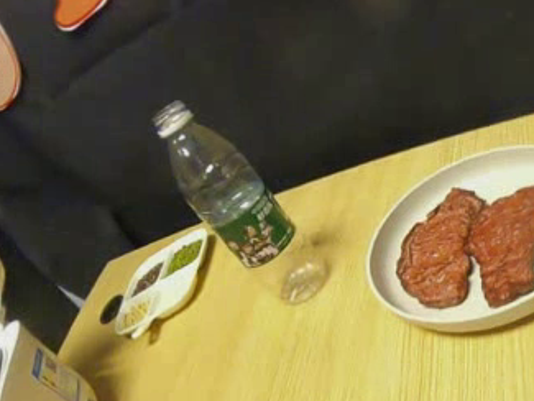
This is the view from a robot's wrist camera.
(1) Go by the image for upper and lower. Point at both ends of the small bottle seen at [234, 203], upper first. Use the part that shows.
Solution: [163, 108] and [315, 293]
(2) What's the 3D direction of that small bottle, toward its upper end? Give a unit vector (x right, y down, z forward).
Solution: [-0.59, -0.77, -0.26]
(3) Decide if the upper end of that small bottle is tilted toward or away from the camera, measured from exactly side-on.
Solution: toward
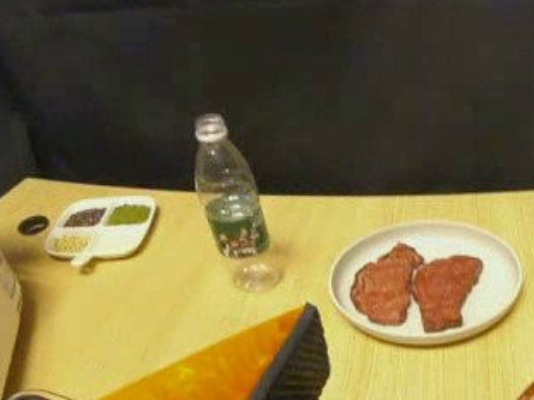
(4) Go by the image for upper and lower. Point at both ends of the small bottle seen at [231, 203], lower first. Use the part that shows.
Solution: [261, 290] and [206, 114]
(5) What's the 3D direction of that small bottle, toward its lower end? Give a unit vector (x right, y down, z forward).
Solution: [0.21, 0.90, 0.38]
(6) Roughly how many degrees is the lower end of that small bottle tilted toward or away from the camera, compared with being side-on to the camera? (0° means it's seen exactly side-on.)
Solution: 23 deg away
